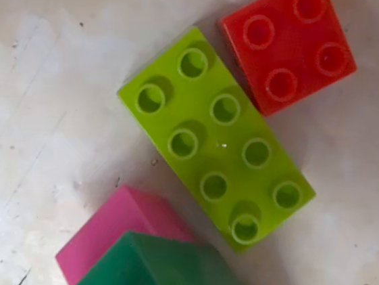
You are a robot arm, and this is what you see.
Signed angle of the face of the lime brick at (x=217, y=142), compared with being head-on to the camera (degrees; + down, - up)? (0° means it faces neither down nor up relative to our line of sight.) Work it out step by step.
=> Normal (right, down, forward): x=0.07, y=0.21, z=-0.98
Result: 12
